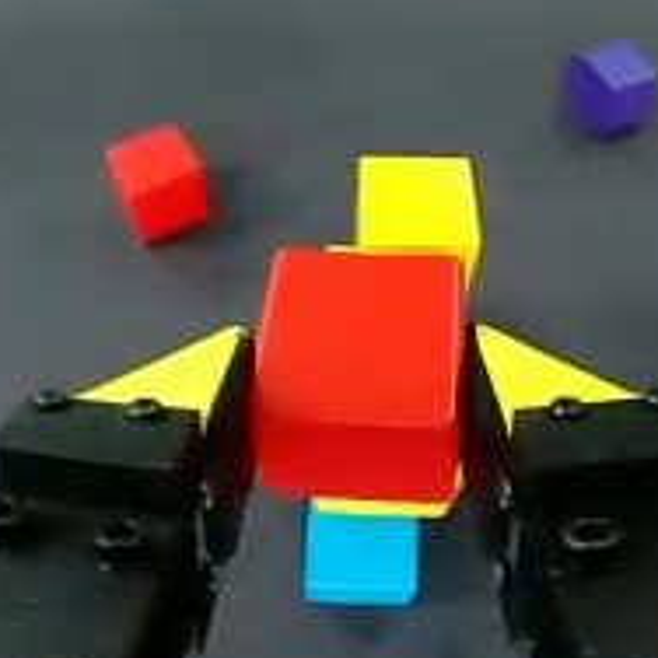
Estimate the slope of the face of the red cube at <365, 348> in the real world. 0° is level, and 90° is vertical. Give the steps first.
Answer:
Normal (right, down, forward): [-0.09, -0.56, -0.83]
Up: [0.00, -0.49, -0.87]
Result: 7 degrees.
